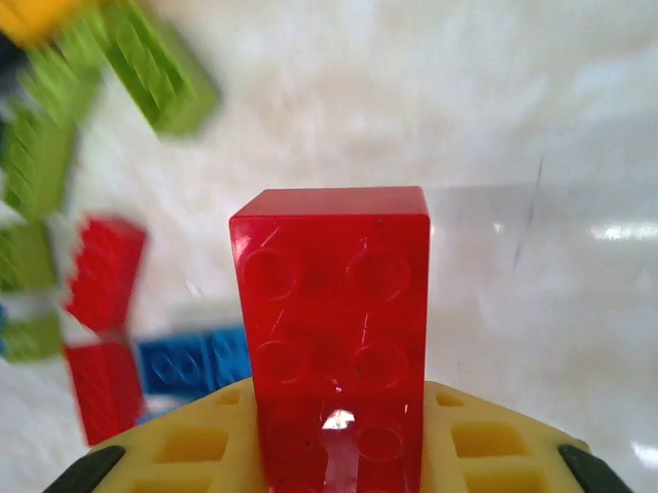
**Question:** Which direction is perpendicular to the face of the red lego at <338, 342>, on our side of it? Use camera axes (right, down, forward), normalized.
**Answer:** x=-0.15, y=0.26, z=-0.95

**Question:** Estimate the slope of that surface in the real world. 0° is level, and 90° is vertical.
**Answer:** 19 deg.

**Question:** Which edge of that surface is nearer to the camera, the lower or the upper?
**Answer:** The upper edge.

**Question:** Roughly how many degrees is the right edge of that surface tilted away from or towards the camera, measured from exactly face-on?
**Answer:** Towards the camera by 8 deg.

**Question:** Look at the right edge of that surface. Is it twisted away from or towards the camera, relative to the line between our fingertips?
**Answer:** Towards the camera.

